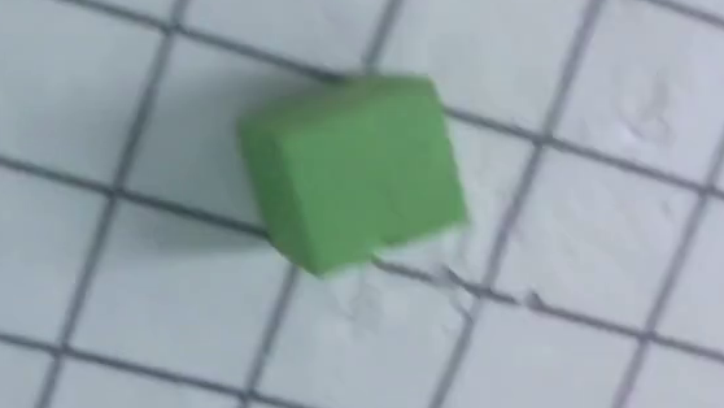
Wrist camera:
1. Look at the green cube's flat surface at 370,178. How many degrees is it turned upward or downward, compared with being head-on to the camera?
Downward by 9 degrees.
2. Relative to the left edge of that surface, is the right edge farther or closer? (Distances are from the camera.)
Farther.
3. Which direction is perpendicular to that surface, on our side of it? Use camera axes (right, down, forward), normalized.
(0.35, 0.16, -0.92)
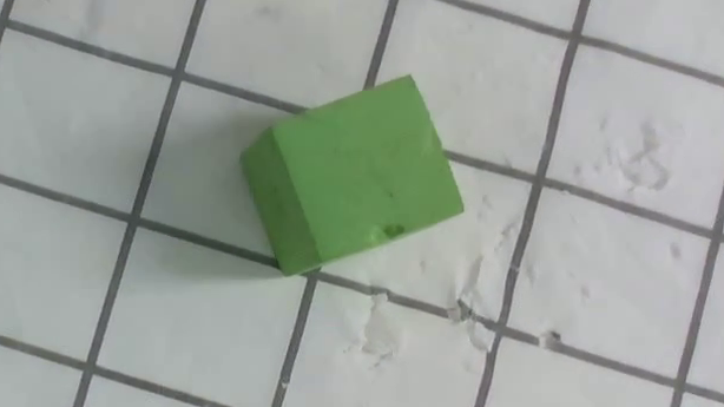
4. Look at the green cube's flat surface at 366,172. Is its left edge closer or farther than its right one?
Closer.
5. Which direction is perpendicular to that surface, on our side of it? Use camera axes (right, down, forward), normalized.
(0.30, -0.18, -0.94)
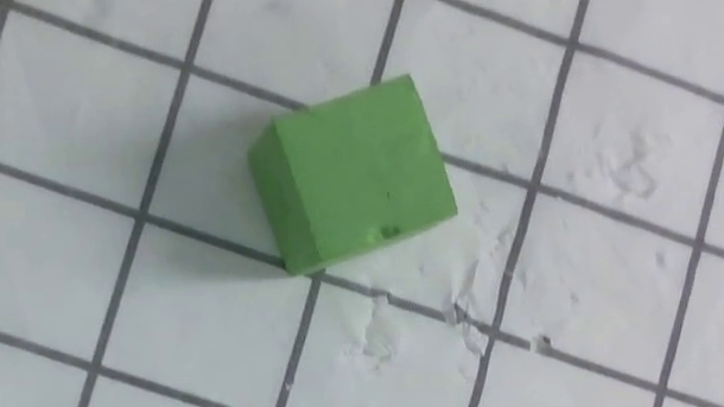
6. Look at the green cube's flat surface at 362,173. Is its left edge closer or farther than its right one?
Closer.
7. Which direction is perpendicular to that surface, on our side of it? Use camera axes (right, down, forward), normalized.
(0.27, -0.18, -0.94)
